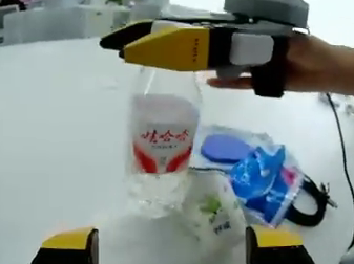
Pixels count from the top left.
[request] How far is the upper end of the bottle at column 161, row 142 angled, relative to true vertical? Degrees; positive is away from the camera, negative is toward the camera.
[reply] 3
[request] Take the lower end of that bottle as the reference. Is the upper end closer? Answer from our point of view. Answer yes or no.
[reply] yes
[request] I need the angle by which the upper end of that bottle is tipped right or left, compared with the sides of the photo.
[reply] 5 degrees right
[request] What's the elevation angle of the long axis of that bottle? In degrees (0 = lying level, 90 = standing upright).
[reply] 83 degrees
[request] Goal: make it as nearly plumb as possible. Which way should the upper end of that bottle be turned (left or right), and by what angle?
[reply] turn it 6 degrees right
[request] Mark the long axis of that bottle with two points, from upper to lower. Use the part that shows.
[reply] column 167, row 69 and column 155, row 216
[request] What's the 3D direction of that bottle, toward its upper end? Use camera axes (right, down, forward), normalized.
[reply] (0.10, -0.86, -0.50)
